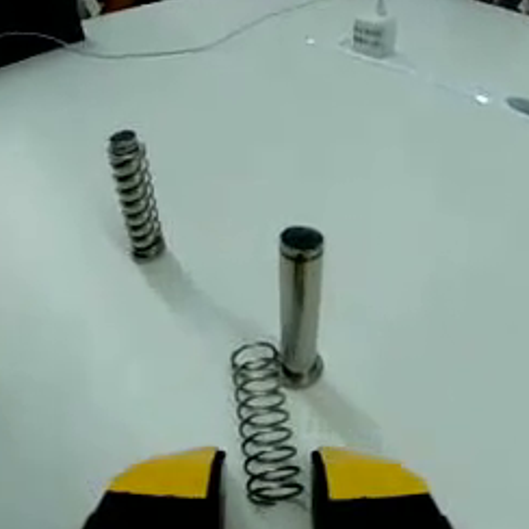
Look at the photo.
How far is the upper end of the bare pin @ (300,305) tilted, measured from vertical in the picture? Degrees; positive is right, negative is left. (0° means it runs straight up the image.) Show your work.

Ends: upper (303,226); lower (296,384)
Result: 2

